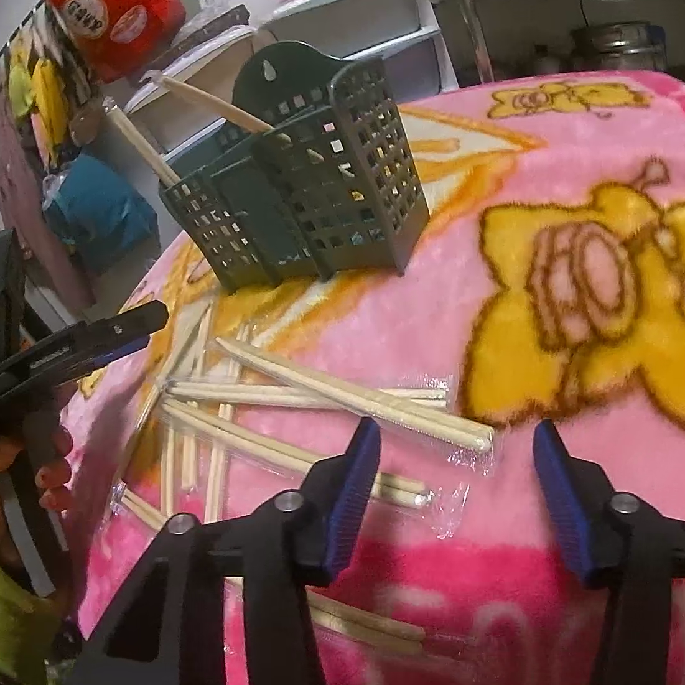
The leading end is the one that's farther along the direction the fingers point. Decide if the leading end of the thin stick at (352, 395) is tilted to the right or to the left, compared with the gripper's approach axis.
left
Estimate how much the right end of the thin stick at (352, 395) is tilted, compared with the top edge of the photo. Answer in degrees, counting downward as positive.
20
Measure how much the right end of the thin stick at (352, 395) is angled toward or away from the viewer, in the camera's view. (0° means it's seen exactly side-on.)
47° toward
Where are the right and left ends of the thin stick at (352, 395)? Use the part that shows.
(493, 441) and (216, 341)
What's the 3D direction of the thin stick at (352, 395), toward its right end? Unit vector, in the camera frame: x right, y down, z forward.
(0.70, 0.18, -0.69)
